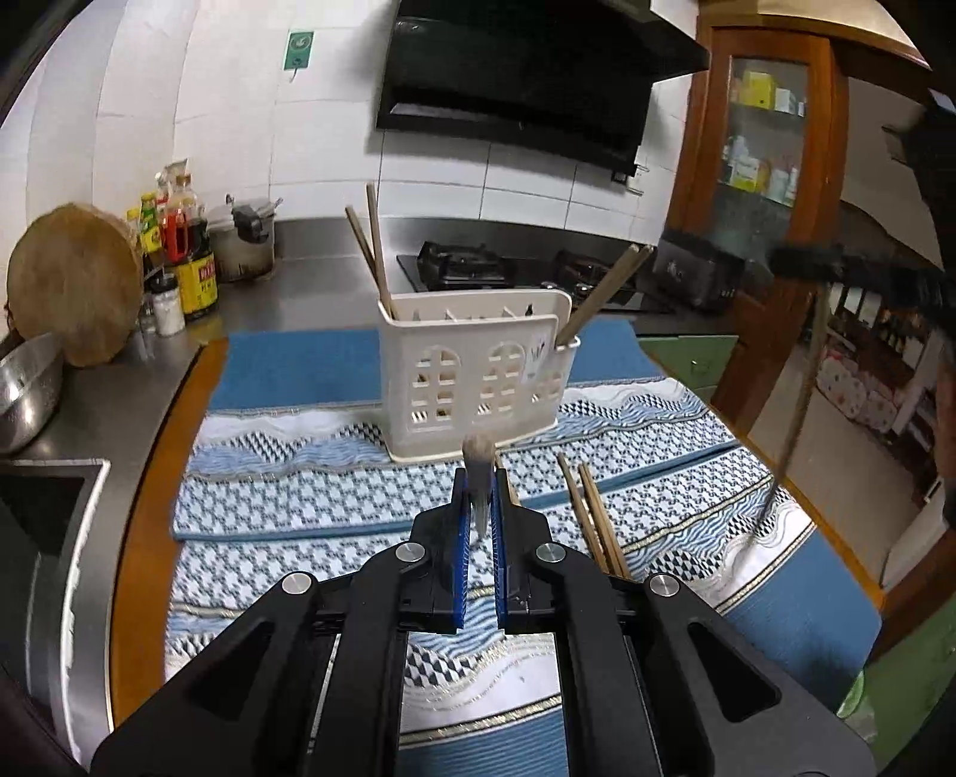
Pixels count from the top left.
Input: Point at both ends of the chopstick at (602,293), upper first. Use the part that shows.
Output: (647,240) and (556,345)
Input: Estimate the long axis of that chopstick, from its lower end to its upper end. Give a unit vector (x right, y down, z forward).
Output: (0.33, -0.46, -0.82)
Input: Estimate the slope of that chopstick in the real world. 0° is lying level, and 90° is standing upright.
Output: 63°
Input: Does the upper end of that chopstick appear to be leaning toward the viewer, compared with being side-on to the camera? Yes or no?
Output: yes
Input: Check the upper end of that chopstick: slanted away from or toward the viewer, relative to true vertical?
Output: toward
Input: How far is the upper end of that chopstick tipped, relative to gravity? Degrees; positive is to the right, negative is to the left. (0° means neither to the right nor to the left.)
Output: 21
